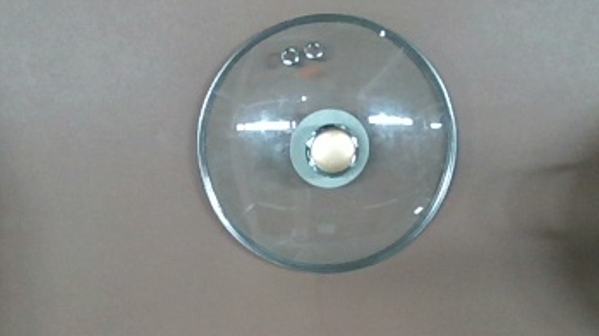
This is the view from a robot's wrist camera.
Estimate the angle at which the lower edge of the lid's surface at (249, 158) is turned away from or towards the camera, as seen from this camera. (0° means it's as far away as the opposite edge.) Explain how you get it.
Normal (right, down, forward): [0.07, 0.10, -0.99]
Result: Away from the camera by 5 deg

